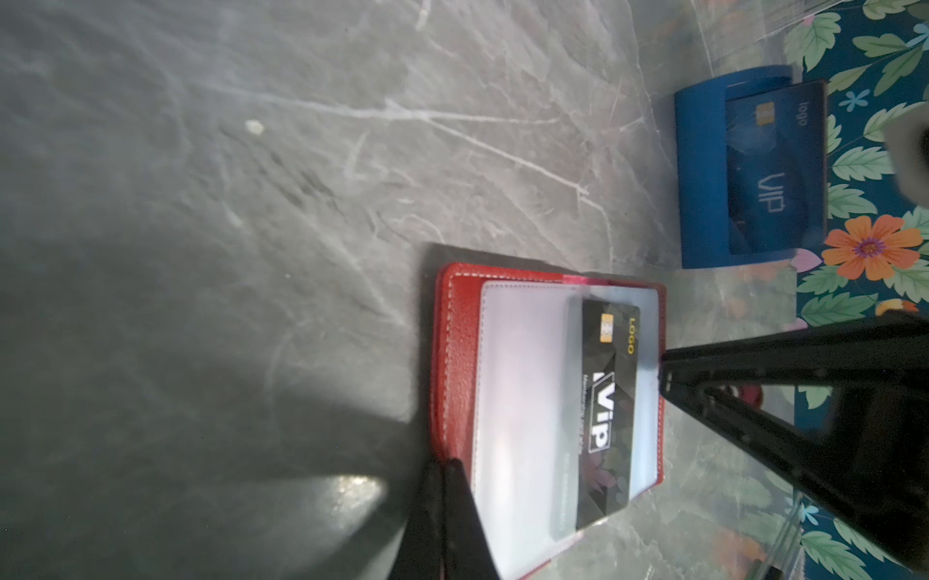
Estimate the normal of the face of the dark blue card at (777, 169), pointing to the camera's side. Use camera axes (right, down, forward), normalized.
[-0.29, 0.09, -0.95]
